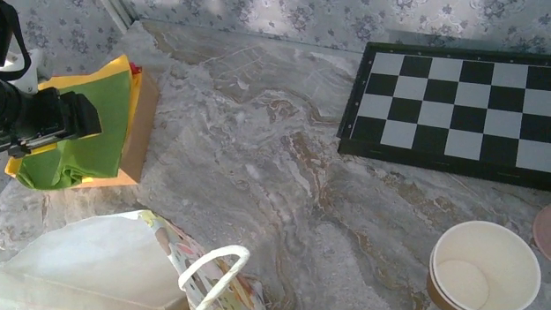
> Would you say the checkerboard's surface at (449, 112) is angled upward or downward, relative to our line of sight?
up
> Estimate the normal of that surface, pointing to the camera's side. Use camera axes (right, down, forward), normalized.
[-0.20, -0.54, -0.82]
